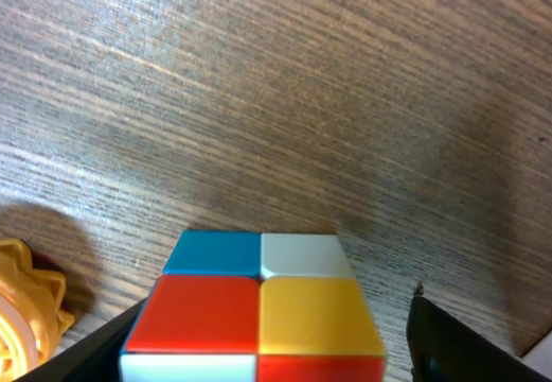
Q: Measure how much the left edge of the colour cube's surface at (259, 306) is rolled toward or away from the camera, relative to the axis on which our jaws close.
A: toward the camera by 2 degrees
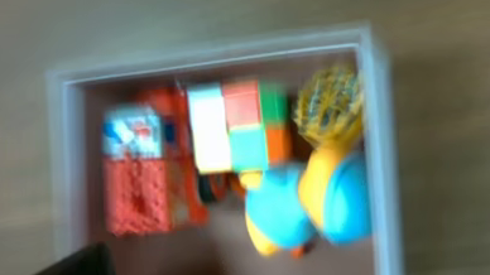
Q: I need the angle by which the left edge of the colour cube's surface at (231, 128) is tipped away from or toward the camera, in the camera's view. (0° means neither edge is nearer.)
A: away from the camera by 27 degrees
